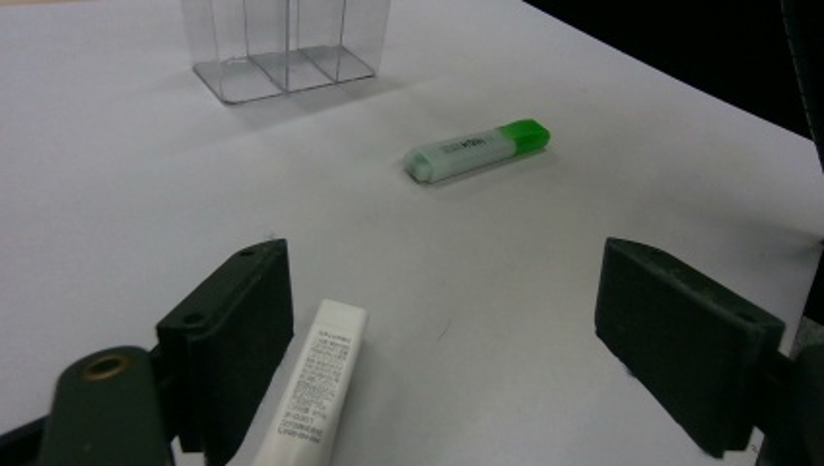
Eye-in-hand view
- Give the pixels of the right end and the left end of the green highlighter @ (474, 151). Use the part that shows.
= (548, 130) and (405, 172)
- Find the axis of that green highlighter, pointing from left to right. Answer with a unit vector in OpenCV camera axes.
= (0.78, -0.31, 0.54)
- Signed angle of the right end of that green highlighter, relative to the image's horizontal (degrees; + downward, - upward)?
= -16
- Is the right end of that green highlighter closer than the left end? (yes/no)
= No
